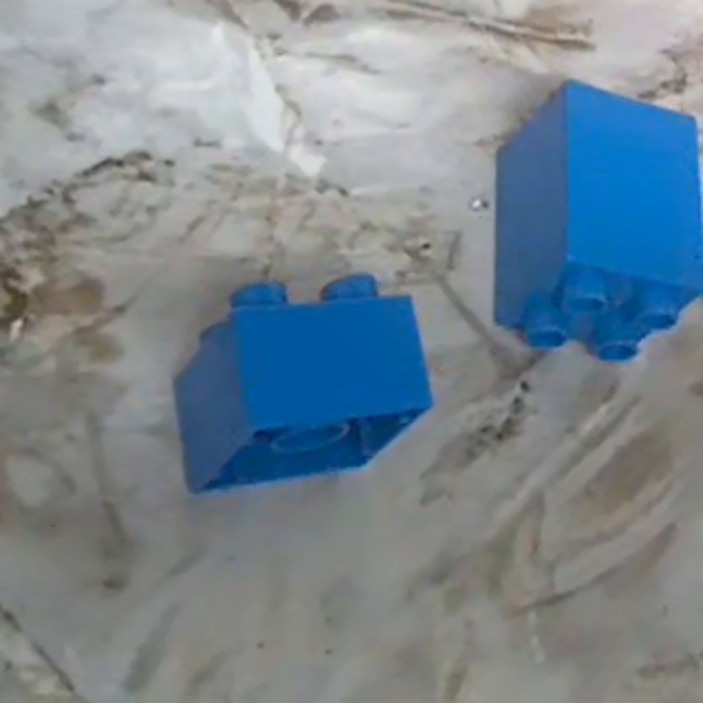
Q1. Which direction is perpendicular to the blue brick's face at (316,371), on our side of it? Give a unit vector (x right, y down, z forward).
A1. (0.32, -0.38, -0.87)

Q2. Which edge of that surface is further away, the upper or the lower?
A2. the upper edge

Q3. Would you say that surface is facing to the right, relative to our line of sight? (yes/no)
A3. yes

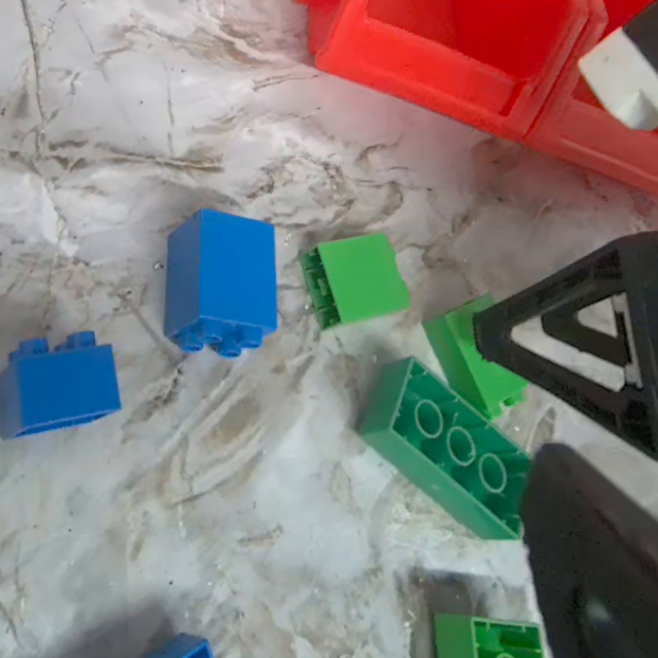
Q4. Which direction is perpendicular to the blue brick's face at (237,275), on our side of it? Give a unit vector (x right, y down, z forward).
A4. (0.55, -0.23, -0.80)

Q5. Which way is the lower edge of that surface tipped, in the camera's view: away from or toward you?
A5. toward me

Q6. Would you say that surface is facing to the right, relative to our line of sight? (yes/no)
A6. yes

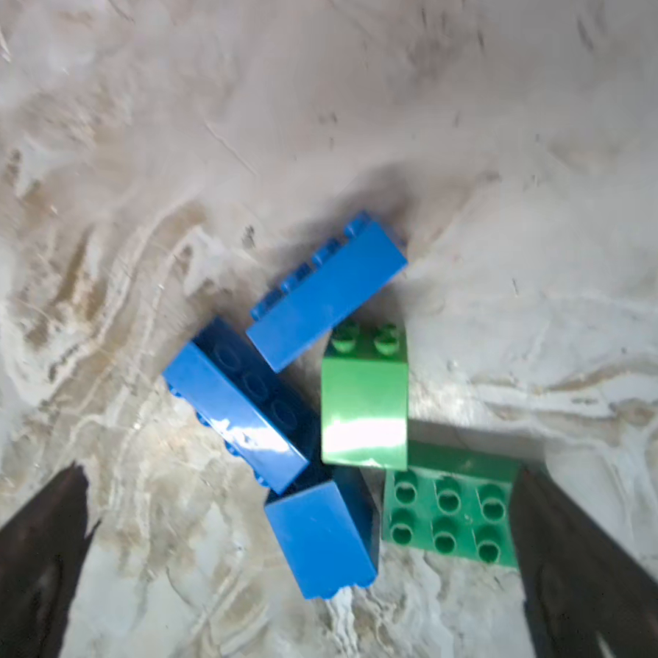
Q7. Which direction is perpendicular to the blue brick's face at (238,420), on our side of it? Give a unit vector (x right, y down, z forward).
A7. (-0.14, 0.32, -0.94)

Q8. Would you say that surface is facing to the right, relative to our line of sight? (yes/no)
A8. no

